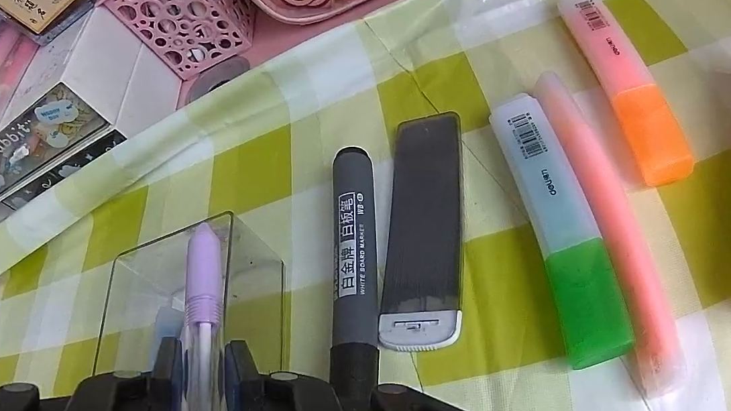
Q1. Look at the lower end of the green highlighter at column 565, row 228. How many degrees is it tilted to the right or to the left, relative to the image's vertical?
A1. right by 21 deg

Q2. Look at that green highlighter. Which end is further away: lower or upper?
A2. upper

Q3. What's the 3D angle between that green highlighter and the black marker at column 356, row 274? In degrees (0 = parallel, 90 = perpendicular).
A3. 6 deg

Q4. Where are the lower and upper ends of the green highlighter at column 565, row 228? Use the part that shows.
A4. column 606, row 361 and column 507, row 101

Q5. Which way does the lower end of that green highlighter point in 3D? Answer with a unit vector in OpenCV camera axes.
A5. (0.14, 0.78, -0.61)

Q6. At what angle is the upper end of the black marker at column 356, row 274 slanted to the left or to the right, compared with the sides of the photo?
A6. 0 deg

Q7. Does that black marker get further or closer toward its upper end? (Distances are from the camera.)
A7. further

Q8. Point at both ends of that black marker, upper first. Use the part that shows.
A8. column 352, row 147 and column 352, row 402

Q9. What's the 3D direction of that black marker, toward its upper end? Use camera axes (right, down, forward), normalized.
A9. (-0.04, -0.81, 0.58)

